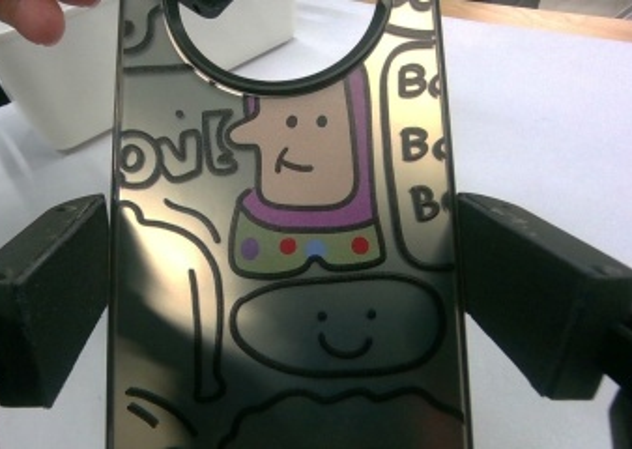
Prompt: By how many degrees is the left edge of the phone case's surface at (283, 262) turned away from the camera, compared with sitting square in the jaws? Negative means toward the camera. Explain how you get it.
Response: Normal (right, down, forward): x=0.12, y=-0.06, z=-0.99
Line between the fingertips: x=0.99, y=0.01, z=0.17
Result: 3

